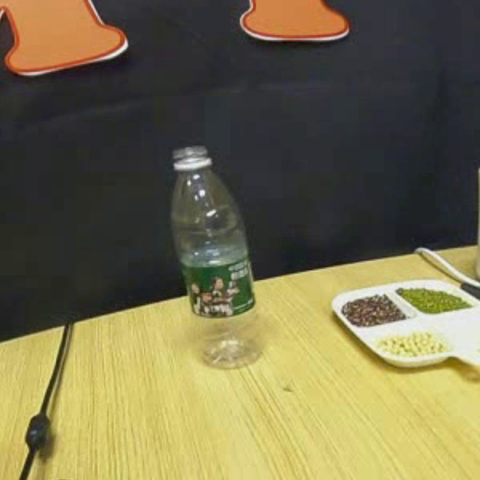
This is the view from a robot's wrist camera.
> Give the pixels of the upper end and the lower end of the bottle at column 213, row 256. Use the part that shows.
column 186, row 147 and column 233, row 367
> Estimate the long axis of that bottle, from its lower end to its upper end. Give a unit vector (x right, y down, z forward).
[-0.15, -0.98, -0.16]
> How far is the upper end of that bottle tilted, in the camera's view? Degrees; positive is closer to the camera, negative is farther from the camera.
12
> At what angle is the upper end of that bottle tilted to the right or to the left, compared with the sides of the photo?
Left by 12°
